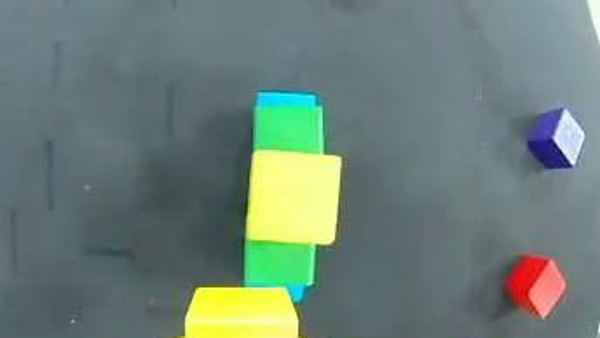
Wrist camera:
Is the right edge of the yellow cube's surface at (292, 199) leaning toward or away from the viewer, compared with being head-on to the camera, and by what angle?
Away by 6°

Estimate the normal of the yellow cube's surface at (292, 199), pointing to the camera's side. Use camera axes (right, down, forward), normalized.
(0.13, -0.05, -0.99)

